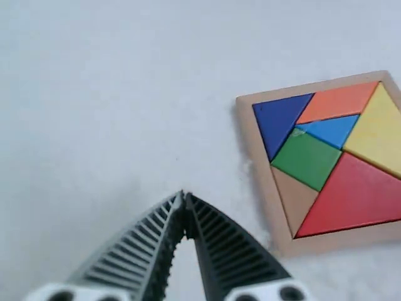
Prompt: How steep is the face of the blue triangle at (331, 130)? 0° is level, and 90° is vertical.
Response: 2°

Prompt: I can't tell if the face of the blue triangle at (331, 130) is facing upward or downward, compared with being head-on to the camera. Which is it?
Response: up

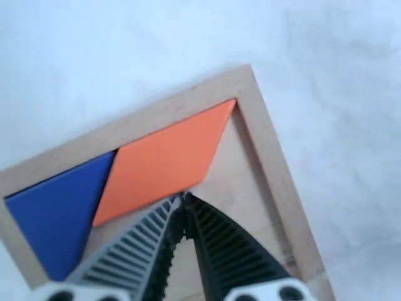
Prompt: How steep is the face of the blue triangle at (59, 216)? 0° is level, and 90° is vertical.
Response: 2°

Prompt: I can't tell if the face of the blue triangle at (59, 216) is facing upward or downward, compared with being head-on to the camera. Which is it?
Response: down

